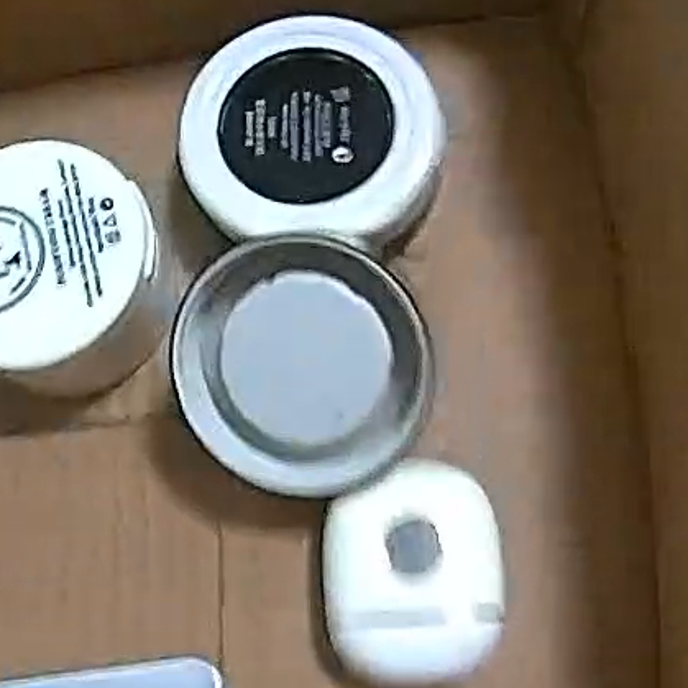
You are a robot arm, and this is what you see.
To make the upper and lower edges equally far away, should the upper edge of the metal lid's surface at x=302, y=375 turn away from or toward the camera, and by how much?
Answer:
0 degrees.
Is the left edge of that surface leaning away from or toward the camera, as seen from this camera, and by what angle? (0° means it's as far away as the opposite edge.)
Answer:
Away by 5 degrees.
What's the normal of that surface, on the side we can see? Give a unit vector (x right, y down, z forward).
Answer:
(-0.05, -0.02, -1.00)
